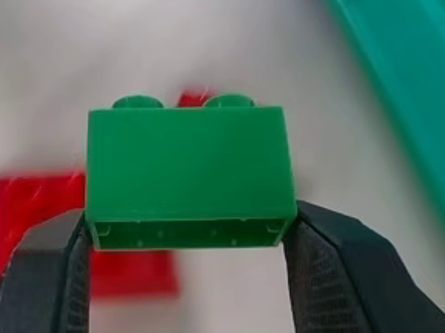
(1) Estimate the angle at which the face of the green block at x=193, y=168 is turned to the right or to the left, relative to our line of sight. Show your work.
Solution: Normal (right, down, forward): [0.09, -0.33, -0.94]
Result: To the right by 3°.
